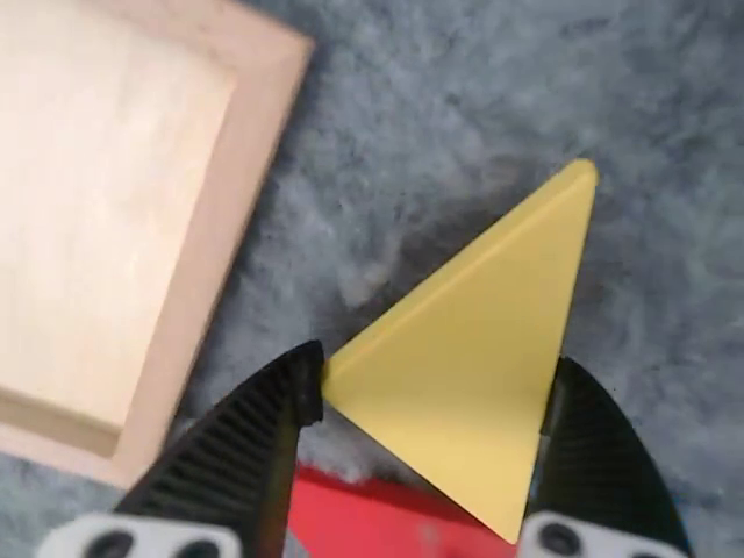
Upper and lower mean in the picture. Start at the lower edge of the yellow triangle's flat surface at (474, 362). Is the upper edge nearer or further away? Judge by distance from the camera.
Nearer
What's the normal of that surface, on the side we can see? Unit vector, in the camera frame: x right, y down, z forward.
[-0.08, 0.44, -0.89]
